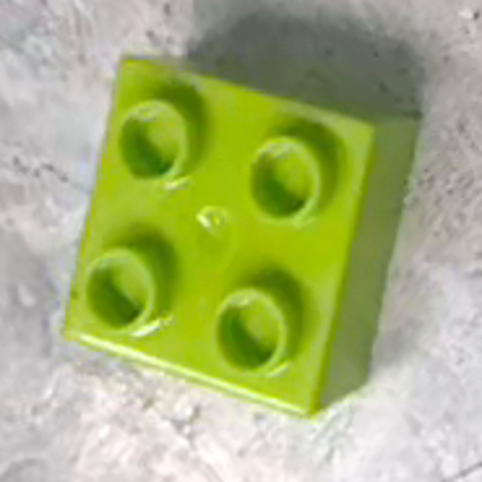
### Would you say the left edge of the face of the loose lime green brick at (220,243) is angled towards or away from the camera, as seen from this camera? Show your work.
Normal (right, down, forward): [-0.34, 0.06, -0.94]
Result: Away

